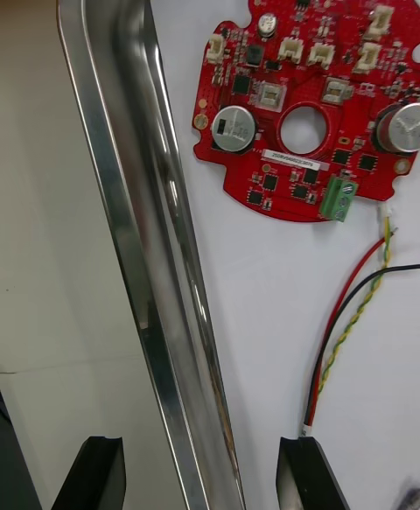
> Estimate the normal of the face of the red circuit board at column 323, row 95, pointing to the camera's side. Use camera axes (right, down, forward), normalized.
[-0.15, 0.31, -0.94]
